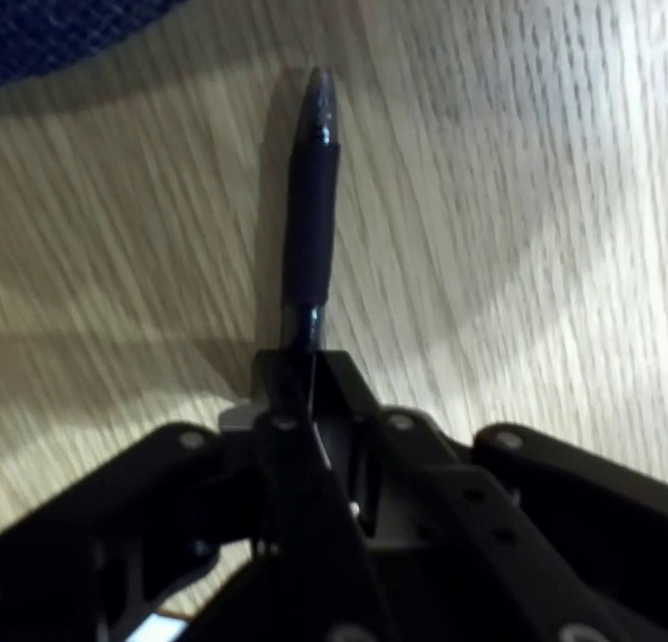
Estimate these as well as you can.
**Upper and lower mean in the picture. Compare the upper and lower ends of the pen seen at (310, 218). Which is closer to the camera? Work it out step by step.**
Ends: upper (322, 69); lower (299, 356)
Axis, lower to upper (right, down, forward): [0.09, -0.95, -0.30]
Result: the upper end

